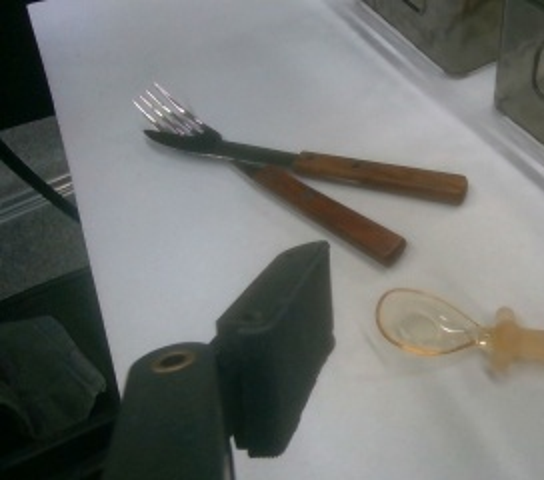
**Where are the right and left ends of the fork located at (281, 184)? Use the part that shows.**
(401, 253) and (135, 100)

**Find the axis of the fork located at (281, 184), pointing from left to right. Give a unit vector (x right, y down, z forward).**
x=0.63, y=0.44, z=-0.63

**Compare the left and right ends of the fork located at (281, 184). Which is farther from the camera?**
Left.

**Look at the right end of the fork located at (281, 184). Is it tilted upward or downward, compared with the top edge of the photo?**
Down.

